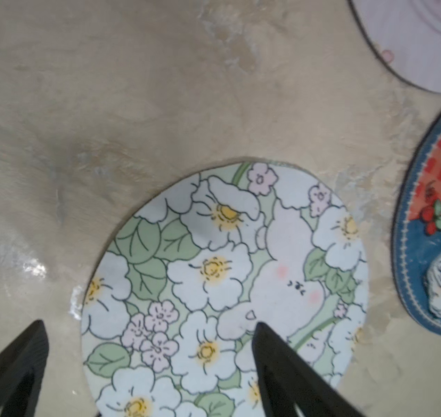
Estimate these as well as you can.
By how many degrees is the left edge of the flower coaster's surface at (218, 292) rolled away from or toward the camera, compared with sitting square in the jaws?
toward by 10°
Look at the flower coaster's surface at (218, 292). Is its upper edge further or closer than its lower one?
closer
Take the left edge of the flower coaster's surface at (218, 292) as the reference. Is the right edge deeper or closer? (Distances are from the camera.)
deeper
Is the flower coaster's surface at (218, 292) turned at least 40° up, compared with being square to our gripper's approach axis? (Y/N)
N
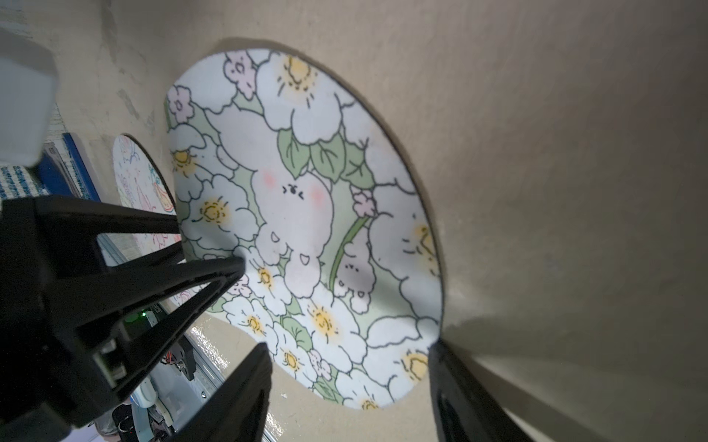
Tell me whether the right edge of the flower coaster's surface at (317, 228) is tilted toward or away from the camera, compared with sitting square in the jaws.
toward
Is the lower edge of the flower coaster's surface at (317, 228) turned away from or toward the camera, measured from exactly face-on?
away
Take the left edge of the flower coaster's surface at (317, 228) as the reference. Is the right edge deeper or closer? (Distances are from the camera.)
closer
